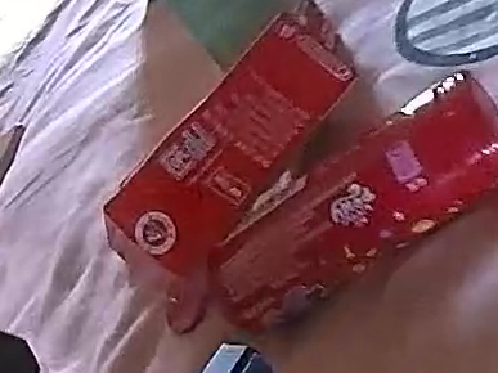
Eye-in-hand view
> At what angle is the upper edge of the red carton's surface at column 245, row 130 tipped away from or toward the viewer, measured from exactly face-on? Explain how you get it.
Normal (right, down, forward): (0.05, -0.18, -0.98)
Result: 14° away.
